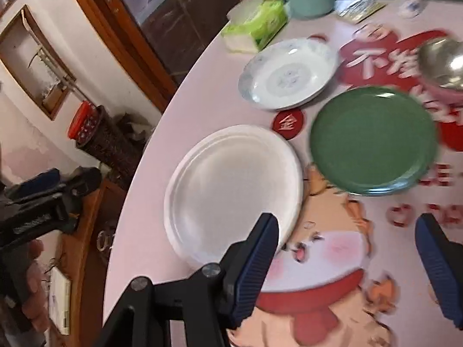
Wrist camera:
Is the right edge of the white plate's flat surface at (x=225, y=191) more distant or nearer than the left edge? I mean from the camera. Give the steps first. Normal (right, down, forward): [-0.48, -0.43, -0.76]
Result: nearer
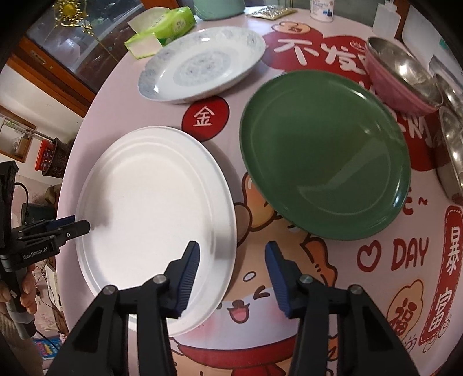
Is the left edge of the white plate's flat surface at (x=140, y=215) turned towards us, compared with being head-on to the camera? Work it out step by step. Normal (right, down, forward): [-0.21, -0.23, -0.95]
Result: nope
